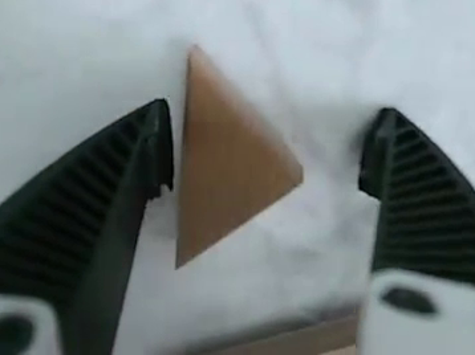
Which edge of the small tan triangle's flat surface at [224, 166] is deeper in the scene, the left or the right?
Left
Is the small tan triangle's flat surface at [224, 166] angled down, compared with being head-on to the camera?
Yep
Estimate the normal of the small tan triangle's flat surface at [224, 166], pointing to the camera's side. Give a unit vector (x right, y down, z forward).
(-0.15, 0.49, -0.86)
